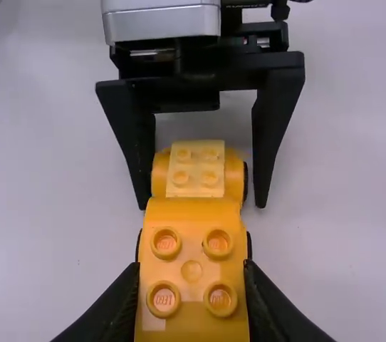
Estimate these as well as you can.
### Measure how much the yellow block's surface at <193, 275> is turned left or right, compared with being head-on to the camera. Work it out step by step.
Normal (right, down, forward): x=0.00, y=-0.49, z=-0.87
Result: 0 degrees

